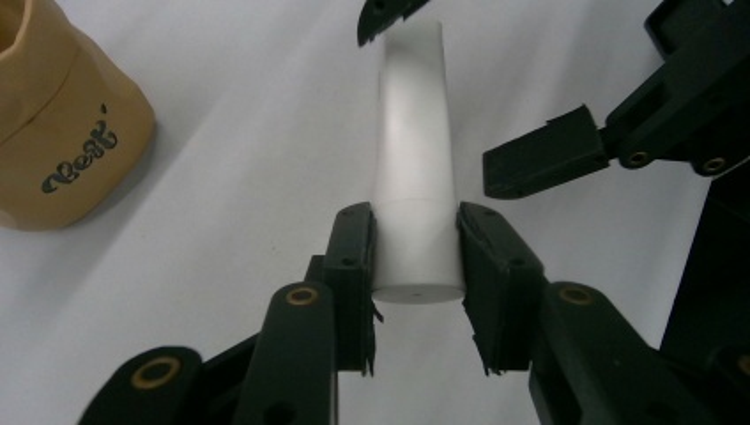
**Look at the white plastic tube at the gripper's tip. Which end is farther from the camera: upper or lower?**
the upper end

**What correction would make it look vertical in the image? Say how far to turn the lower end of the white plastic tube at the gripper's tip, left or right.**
turn it left by 2 degrees

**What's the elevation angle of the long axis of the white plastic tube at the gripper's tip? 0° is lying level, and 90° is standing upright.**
8 degrees

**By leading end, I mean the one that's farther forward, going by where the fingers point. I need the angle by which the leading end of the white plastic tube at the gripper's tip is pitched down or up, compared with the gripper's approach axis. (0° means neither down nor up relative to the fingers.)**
up by 51 degrees

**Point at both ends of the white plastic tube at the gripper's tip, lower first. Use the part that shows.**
[419, 303] and [411, 23]

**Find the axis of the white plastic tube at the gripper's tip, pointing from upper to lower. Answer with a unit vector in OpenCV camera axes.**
[-0.02, 0.93, -0.37]

